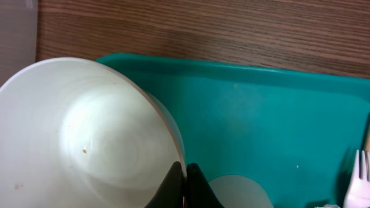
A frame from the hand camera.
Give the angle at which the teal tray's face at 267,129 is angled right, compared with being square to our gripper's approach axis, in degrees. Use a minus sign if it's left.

-4

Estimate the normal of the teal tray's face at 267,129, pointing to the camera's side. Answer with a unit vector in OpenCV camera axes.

(-0.07, 0.06, -1.00)

